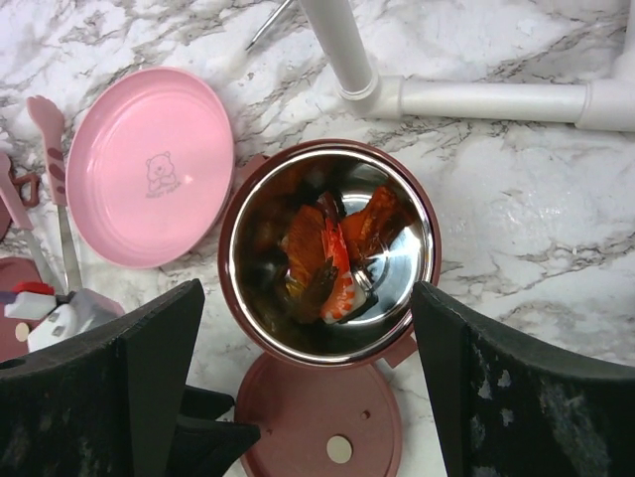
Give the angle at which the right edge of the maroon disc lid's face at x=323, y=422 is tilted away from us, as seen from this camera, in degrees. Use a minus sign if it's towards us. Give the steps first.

Normal (right, down, forward): x=-0.34, y=-0.16, z=-0.93
Result: -20

